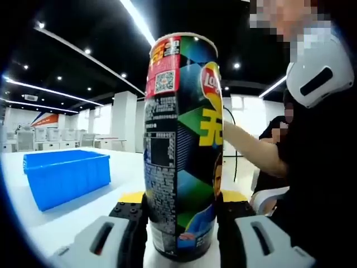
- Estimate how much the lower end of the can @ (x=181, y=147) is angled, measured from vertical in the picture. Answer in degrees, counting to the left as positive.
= 2
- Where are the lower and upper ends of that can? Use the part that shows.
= (x=177, y=261) and (x=186, y=32)
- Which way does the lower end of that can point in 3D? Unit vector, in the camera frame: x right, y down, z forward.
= x=-0.04, y=1.00, z=-0.03
